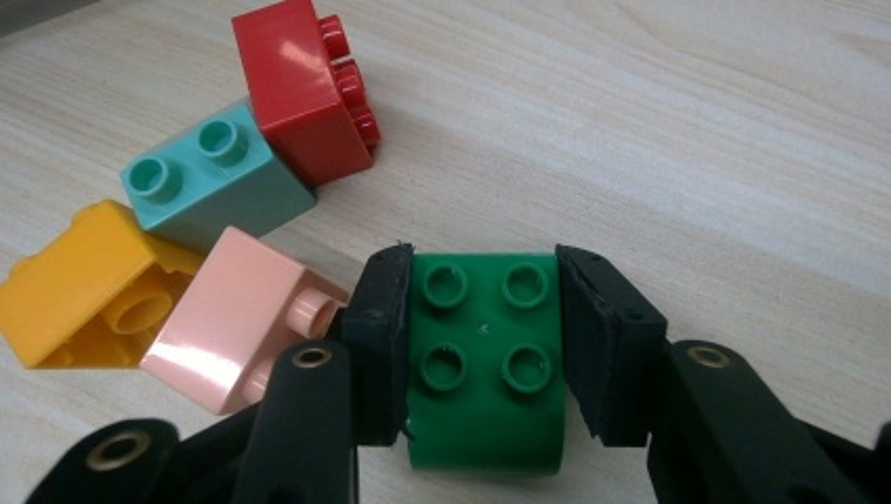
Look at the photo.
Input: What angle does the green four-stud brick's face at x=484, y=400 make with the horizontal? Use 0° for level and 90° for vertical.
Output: 2 deg
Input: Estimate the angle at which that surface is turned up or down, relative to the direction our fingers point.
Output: 33 deg up
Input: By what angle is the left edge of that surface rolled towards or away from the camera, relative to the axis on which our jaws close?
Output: 2 deg away
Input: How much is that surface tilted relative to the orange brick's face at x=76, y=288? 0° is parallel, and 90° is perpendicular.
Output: 2 deg
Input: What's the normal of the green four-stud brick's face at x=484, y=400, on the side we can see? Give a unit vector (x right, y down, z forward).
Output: [-0.03, -0.25, -0.97]
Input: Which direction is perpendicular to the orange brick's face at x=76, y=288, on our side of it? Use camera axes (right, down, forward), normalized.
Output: [-0.06, -0.26, -0.96]
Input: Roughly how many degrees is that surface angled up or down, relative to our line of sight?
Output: 16 deg up
